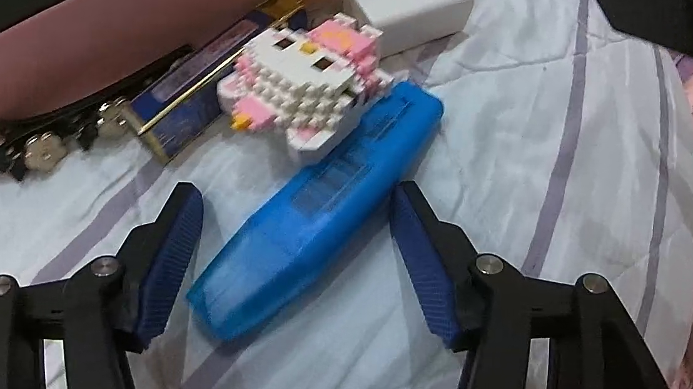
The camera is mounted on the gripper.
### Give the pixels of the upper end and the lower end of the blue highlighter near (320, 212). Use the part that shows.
(426, 89) and (205, 327)

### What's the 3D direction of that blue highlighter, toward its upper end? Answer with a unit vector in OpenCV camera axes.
(0.62, -0.71, 0.34)

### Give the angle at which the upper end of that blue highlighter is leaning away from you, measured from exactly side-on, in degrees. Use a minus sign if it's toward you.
18

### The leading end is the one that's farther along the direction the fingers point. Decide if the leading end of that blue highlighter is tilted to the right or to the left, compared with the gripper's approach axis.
right

